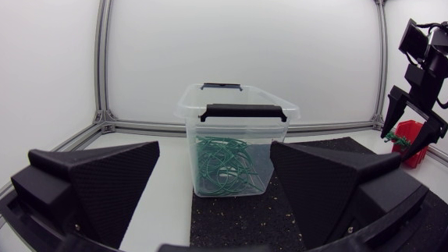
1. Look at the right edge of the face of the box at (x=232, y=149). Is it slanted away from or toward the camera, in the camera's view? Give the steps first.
Normal (right, down, forward): [0.12, 0.49, -0.86]
Result: away
